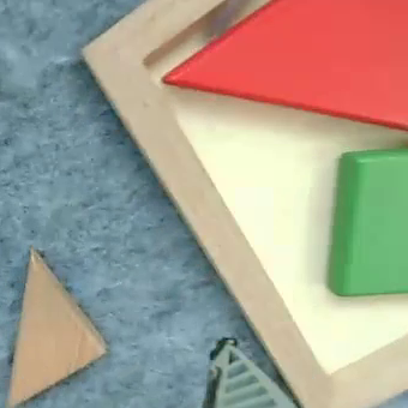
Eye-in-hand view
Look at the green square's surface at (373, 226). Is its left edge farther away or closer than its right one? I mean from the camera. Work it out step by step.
Normal (right, down, forward): x=0.26, y=0.22, z=-0.94
Result: closer
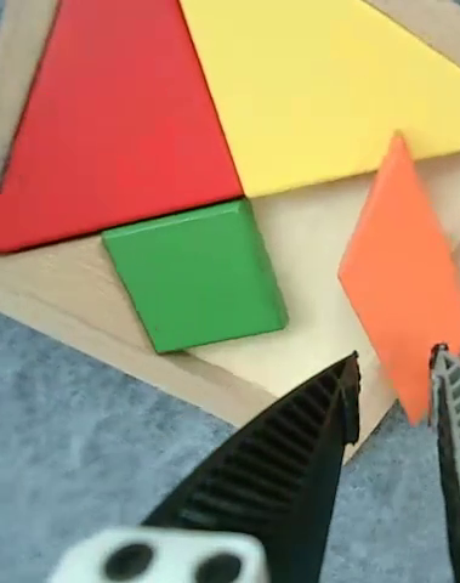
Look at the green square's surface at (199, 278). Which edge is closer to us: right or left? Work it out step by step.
Normal (right, down, forward): x=-0.28, y=0.45, z=-0.85
Result: right
